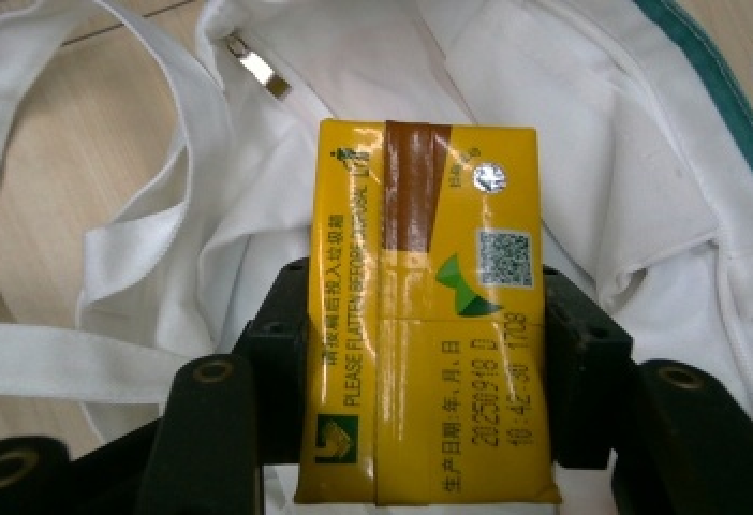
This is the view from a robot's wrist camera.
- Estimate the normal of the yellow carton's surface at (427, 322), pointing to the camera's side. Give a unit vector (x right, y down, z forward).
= (0.02, -0.24, -0.97)
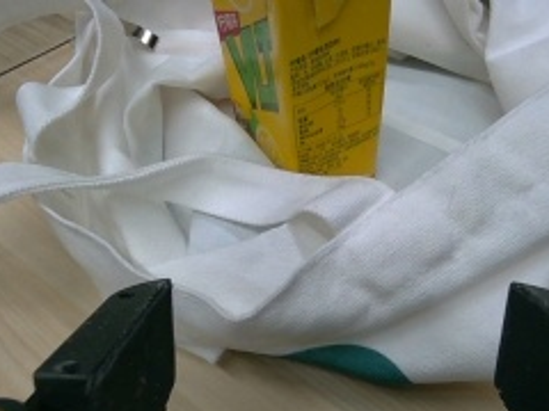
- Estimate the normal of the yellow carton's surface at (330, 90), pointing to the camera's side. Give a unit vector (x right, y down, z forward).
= (0.48, 0.59, -0.65)
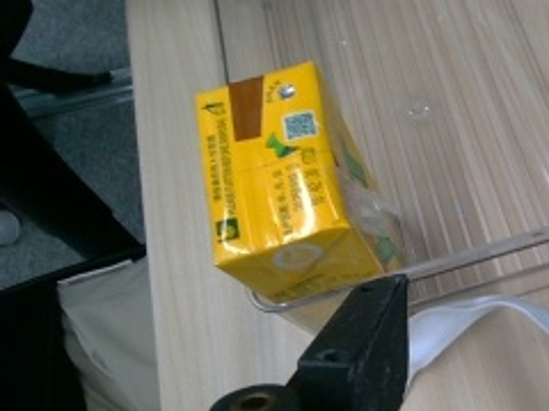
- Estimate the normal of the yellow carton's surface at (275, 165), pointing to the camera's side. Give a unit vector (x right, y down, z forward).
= (-0.41, -0.44, -0.80)
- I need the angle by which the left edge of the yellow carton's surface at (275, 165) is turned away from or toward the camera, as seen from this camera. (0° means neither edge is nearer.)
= 27° away.
